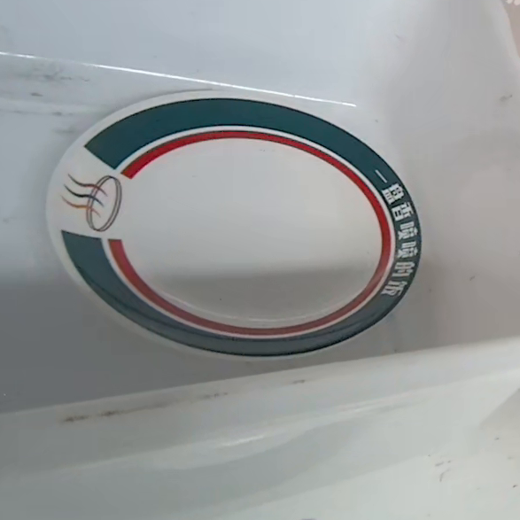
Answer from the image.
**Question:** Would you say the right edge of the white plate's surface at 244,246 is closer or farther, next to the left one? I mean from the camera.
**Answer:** Farther

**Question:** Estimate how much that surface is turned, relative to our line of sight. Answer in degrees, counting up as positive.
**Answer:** 41

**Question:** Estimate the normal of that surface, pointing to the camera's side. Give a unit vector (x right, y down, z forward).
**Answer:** [0.12, -0.64, -0.76]

